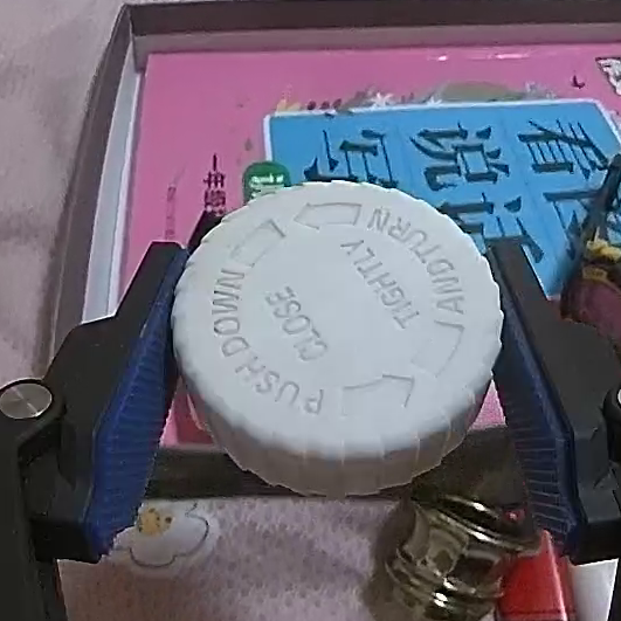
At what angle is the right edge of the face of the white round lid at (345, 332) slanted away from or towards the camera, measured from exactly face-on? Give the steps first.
Normal (right, down, forward): [0.00, -0.48, -0.88]
Result: 2° away

